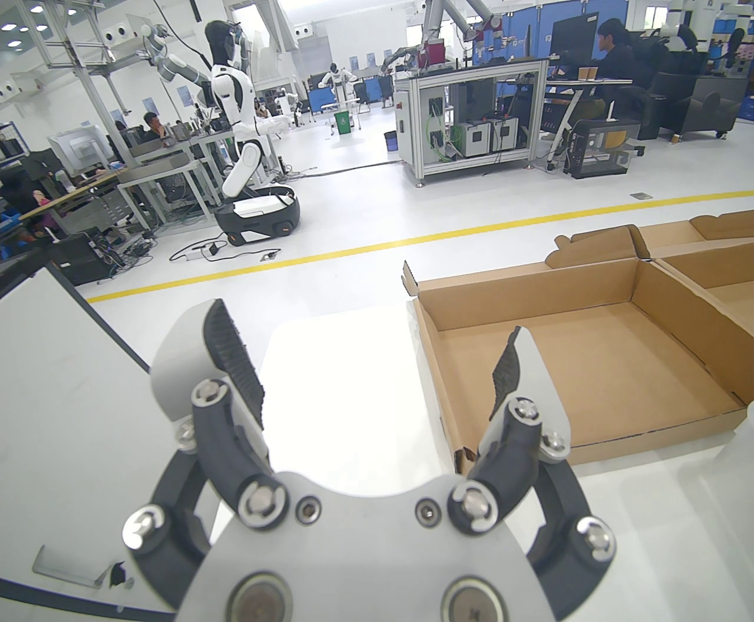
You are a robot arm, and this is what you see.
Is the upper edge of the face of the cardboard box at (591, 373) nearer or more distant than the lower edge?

more distant

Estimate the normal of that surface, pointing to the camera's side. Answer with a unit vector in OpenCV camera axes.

x=-0.16, y=-0.77, z=-0.62

